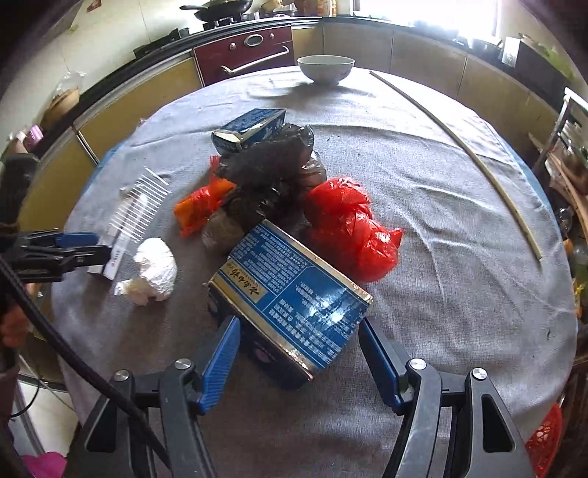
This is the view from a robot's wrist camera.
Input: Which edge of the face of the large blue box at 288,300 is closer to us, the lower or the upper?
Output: lower
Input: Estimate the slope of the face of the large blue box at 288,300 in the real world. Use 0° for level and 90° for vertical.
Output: 1°
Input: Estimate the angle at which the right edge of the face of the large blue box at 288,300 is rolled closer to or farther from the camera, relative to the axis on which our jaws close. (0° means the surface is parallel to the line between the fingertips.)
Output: 4° closer
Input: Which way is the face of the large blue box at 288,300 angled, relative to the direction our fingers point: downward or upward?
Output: up
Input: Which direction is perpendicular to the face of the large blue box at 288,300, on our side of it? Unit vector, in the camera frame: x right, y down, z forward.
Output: x=-0.08, y=-0.53, z=-0.84
